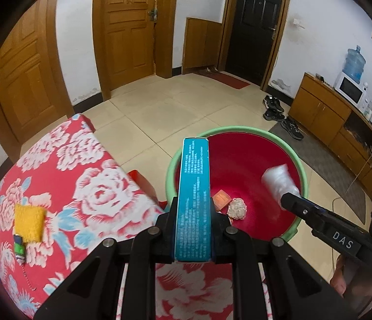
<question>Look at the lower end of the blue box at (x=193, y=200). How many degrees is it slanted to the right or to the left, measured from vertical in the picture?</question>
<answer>to the left by 2°</answer>
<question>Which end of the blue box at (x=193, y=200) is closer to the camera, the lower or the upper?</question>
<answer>the lower end</answer>
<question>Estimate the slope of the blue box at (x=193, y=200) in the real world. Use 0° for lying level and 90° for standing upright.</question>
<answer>4°</answer>
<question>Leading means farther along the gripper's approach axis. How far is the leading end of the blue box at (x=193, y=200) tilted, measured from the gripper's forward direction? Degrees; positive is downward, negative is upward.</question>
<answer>-39</answer>
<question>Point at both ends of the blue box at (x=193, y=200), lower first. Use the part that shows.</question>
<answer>(x=192, y=262) and (x=195, y=137)</answer>
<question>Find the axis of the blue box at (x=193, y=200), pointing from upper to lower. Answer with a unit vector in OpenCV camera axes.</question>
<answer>(-0.06, 0.80, -0.59)</answer>
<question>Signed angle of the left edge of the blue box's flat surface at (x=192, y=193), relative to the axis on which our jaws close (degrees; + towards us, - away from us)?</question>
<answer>-1</answer>
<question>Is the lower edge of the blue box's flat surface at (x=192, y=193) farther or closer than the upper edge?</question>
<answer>closer</answer>
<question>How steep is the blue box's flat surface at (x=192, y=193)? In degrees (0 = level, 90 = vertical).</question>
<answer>6°</answer>
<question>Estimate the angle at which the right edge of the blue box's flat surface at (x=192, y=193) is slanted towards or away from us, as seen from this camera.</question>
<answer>towards us by 1°</answer>
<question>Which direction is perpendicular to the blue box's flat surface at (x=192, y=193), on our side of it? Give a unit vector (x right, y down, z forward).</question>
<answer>(-0.05, -0.60, -0.80)</answer>
